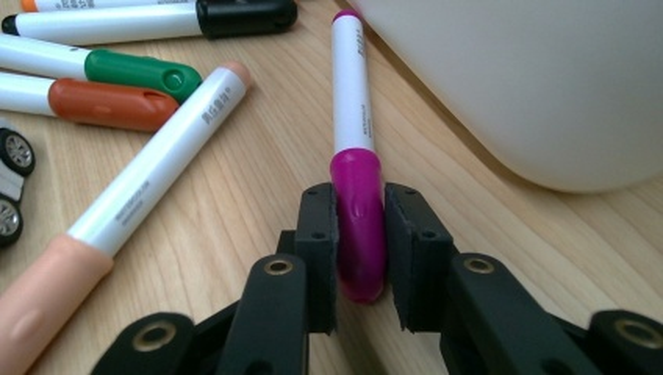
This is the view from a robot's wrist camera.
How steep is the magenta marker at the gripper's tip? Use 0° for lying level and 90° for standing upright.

1 deg

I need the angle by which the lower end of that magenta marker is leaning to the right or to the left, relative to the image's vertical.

4 deg to the right

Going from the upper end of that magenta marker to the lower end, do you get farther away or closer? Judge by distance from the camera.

Closer

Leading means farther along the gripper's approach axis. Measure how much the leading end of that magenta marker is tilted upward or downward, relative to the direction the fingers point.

41 deg upward

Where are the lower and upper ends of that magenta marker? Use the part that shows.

x=364, y=302 and x=345, y=11

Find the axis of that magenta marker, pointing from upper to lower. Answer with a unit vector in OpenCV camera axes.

[0.02, 0.85, -0.52]

